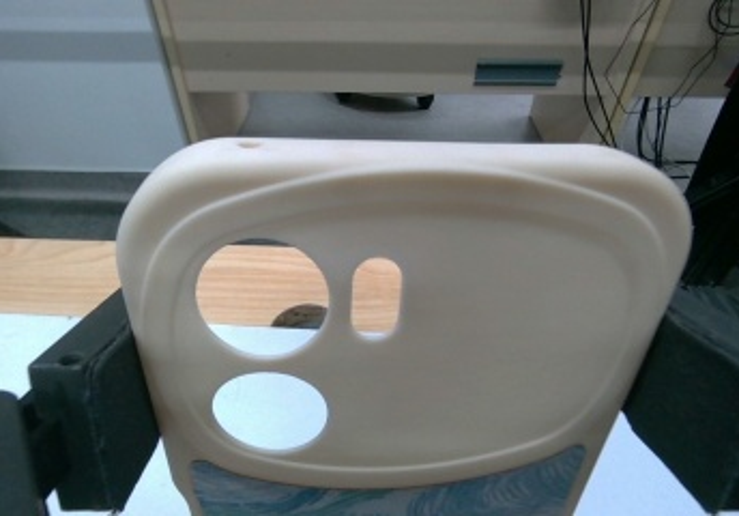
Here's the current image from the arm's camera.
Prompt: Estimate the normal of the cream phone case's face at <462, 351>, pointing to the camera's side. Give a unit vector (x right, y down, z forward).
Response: (0.07, 0.39, -0.92)

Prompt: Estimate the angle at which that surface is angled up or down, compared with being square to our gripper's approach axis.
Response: 5 degrees down

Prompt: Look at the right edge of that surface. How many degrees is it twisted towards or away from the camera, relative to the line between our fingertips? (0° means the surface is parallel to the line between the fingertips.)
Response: 1 degree away

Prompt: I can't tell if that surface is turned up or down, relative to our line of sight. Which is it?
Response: down

